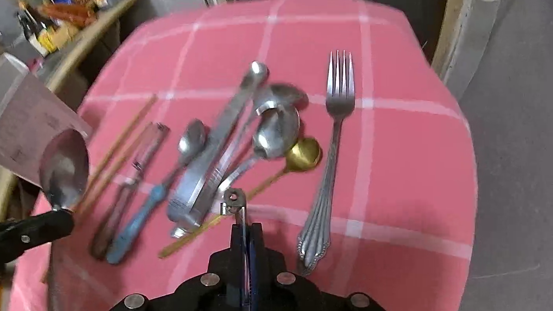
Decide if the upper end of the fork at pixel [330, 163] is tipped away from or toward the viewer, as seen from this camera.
Away
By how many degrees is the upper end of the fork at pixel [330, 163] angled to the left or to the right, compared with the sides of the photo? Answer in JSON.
{"direction": "right", "degrees": 10}
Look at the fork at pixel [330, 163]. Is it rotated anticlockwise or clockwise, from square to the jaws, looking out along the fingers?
Clockwise
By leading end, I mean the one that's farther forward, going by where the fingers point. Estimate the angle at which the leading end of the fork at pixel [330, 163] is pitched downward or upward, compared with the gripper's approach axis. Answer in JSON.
{"direction": "up", "degrees": 51}
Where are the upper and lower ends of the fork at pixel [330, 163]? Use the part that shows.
[344, 51] and [303, 274]
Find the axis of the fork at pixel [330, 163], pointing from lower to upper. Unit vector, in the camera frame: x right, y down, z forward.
x=0.26, y=-0.84, z=0.48
